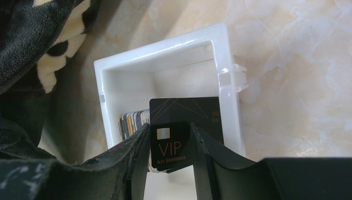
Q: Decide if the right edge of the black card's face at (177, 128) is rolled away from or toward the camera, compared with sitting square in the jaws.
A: away from the camera
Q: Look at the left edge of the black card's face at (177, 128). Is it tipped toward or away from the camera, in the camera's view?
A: toward the camera
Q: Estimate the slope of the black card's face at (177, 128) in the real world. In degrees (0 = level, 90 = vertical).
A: 51°
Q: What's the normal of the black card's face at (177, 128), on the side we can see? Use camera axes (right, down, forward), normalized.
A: x=0.36, y=-0.14, z=-0.92
